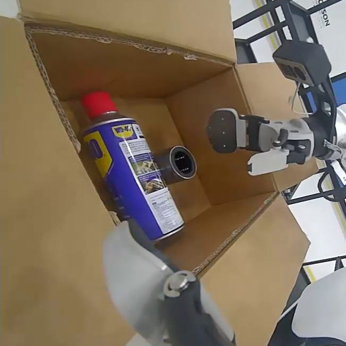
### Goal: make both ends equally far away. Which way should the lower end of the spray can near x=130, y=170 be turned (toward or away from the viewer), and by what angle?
turn it 6 degrees away from the viewer

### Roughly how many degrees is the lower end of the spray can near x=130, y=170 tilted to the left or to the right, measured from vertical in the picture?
28 degrees right

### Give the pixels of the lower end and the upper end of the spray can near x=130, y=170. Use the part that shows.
x=166, y=236 and x=91, y=92

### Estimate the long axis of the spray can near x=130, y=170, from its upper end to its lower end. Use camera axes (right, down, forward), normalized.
(0.39, 0.92, -0.05)

